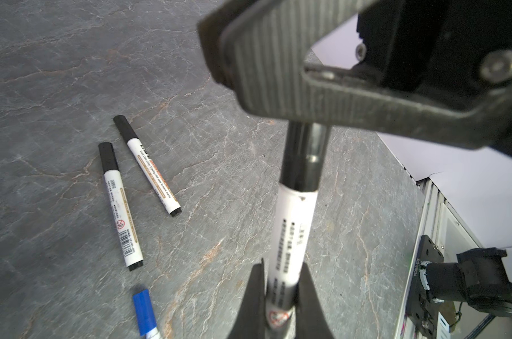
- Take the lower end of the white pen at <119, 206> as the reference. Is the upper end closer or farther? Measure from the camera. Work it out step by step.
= Ends: upper <104, 142>; lower <134, 269>
Axis, lower to upper (right, down, forward): x=-0.40, y=-0.88, z=0.25
Result: Farther.
